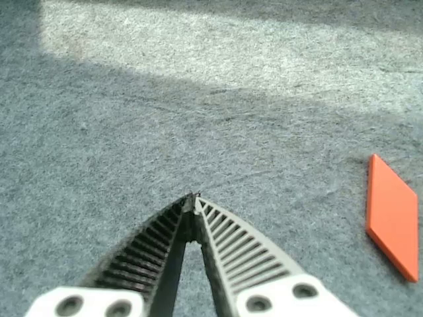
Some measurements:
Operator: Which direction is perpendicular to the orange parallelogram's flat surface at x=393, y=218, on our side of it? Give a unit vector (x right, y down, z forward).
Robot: (-0.13, -0.39, -0.91)
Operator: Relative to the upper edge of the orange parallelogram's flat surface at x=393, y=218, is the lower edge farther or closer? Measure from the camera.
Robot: Closer.
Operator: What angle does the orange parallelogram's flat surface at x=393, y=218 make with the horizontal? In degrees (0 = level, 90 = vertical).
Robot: 2°.
